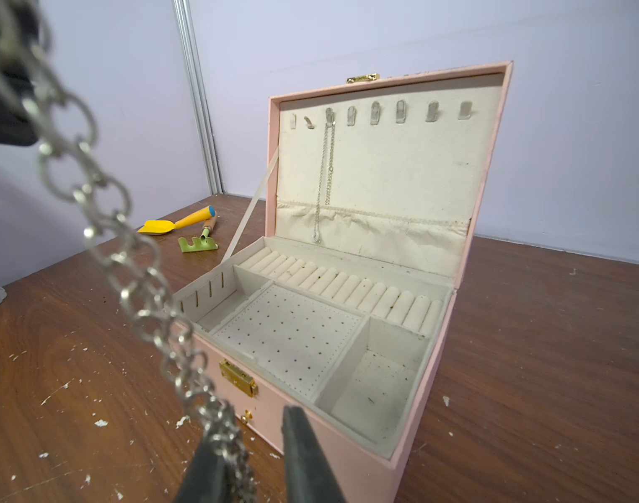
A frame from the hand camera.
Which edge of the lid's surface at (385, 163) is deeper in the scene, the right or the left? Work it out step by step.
Normal (right, down, forward): (-0.47, 0.28, -0.84)
Result: Left
